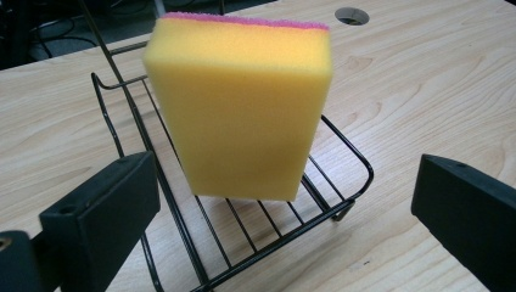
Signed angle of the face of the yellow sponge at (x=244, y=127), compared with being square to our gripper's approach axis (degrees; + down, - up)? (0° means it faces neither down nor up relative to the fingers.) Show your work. Normal (right, down, forward): [-0.05, 0.79, -0.61]
Fingers: [0.00, -0.30, 0.95]
Result: 35
